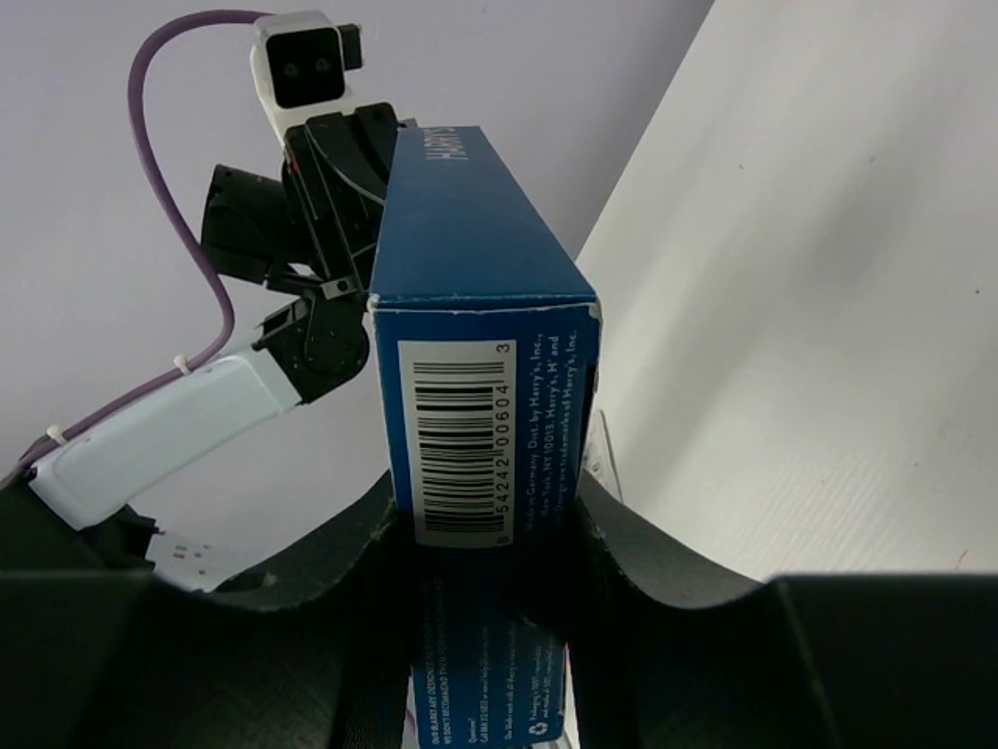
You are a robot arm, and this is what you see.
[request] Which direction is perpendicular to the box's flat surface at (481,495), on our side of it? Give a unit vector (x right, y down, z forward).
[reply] (0.08, 0.43, -0.90)
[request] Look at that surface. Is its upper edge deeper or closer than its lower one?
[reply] Closer
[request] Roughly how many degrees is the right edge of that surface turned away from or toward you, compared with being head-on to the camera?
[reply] Away from me by 4°
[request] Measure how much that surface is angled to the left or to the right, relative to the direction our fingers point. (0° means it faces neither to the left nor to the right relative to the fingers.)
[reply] To the right by 4°
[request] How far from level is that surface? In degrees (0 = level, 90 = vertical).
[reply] 79°
